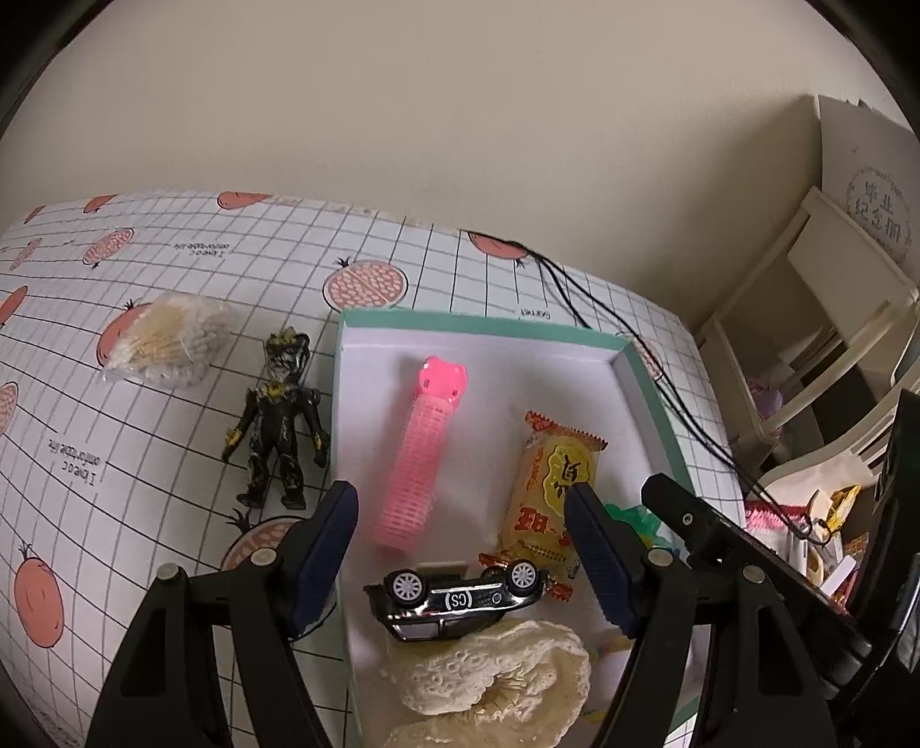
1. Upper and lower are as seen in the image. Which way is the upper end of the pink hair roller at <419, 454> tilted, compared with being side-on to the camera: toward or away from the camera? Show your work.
Ends: upper <449, 361>; lower <389, 548>
Axis, lower to upper (right, down, forward): x=0.23, y=-0.77, z=0.60
Result: Away.
